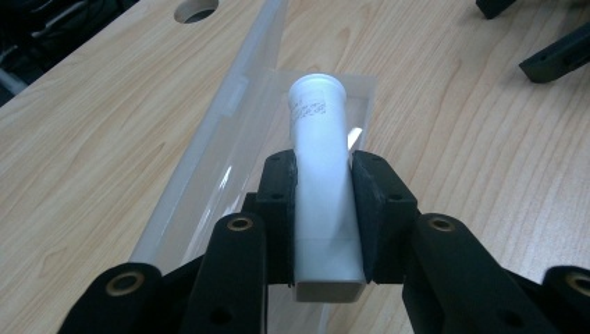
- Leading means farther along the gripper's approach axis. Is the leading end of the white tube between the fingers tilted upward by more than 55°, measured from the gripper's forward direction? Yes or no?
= No.
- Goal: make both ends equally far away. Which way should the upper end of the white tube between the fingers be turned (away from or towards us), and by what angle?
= Turn it 37° towards us.
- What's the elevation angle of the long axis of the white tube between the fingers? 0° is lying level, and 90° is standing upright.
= 4°.
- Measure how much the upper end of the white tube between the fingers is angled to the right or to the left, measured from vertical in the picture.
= 4° left.
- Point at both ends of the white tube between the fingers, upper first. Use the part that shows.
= [315, 74] and [330, 301]
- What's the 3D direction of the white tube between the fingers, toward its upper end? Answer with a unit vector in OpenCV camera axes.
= [0.00, -0.82, 0.58]
